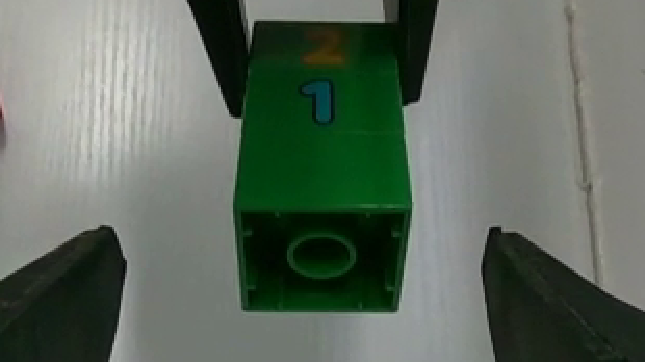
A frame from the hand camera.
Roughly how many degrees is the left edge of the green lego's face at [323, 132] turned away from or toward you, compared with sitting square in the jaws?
toward me by 2°
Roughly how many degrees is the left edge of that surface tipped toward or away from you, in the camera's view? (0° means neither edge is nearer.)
toward me by 1°
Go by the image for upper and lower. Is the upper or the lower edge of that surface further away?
the upper edge
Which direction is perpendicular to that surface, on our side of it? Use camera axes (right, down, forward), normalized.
x=0.01, y=-0.71, z=-0.70
